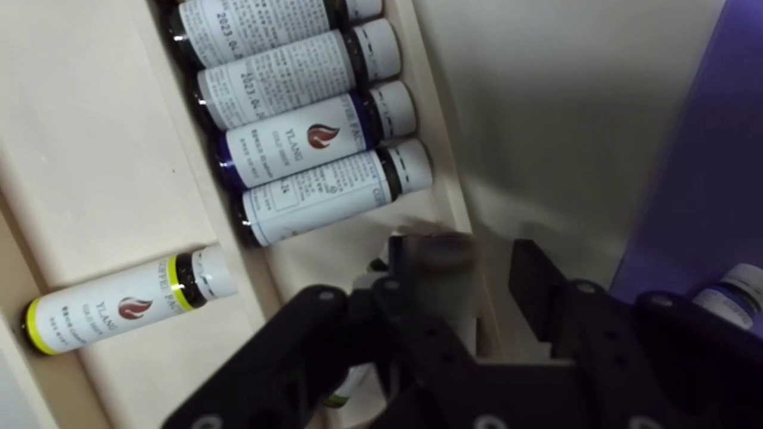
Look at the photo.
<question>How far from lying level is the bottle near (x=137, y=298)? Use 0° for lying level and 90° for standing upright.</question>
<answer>2 degrees</answer>
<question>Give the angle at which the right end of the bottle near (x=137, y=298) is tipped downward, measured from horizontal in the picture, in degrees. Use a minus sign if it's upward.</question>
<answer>-19</answer>
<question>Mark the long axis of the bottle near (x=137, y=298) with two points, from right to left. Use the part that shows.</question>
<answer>(x=228, y=267) and (x=24, y=336)</answer>
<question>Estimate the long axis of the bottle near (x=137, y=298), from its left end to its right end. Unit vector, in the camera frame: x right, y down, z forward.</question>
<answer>x=0.94, y=-0.32, z=0.13</answer>
